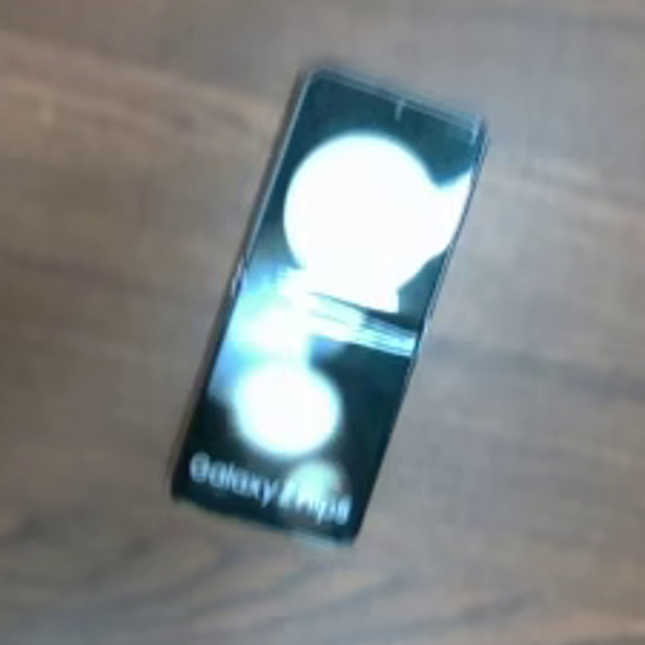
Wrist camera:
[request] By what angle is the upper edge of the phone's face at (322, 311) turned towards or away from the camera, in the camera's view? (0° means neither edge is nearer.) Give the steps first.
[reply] Normal (right, down, forward): (0.10, 0.05, -0.99)
Result: 2° towards
